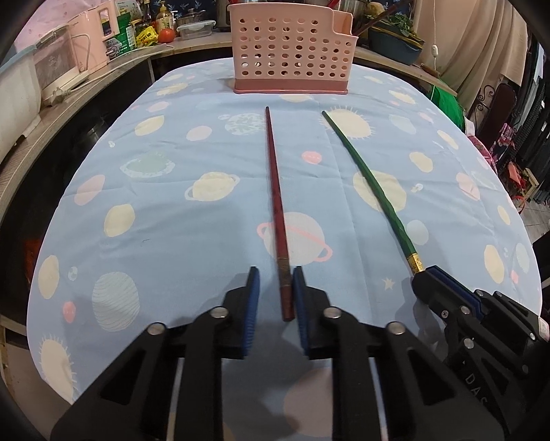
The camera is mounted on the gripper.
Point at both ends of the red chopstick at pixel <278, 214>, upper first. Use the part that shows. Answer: <266, 107> and <289, 321>
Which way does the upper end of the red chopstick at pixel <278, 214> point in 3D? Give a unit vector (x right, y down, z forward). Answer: x=-0.08, y=-0.84, z=0.54
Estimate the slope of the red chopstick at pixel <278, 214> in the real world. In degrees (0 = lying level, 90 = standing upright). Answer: 0°
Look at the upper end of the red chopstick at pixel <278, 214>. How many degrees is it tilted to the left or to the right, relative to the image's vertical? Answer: 6° left
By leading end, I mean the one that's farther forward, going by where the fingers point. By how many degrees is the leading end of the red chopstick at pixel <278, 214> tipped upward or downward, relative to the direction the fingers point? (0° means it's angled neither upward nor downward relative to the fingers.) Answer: 41° up
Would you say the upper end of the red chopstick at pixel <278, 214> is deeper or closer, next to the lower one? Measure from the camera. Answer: deeper
